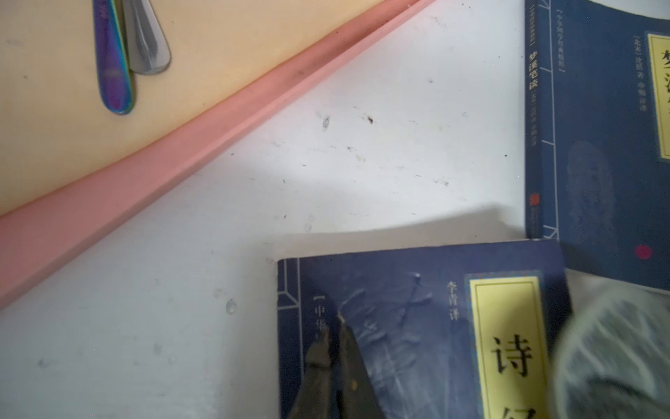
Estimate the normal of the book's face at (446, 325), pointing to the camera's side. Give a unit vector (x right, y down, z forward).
[0.07, -0.17, -0.98]
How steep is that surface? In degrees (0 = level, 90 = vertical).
9°
